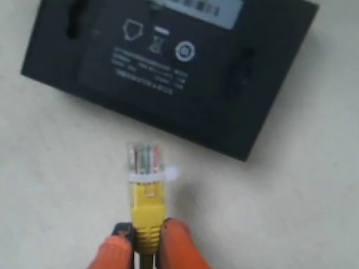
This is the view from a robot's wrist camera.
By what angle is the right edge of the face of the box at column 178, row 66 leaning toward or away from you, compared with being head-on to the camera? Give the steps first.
Normal (right, down, forward): [-0.04, 0.18, -0.98]
Result: 3 degrees toward me

